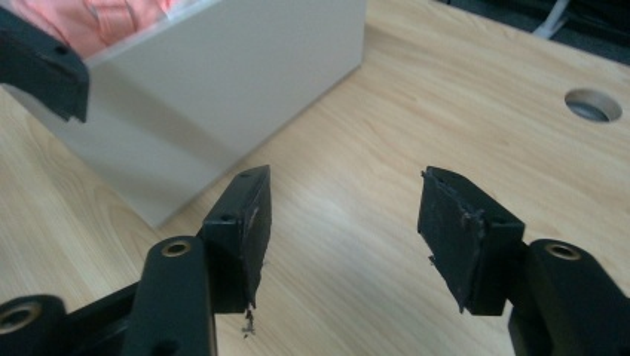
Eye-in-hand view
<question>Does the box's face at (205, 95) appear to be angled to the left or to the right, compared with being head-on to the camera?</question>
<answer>Right.</answer>
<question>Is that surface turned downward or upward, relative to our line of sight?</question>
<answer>Down.</answer>
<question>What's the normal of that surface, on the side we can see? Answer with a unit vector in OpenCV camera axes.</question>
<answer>x=0.74, y=0.55, z=-0.39</answer>
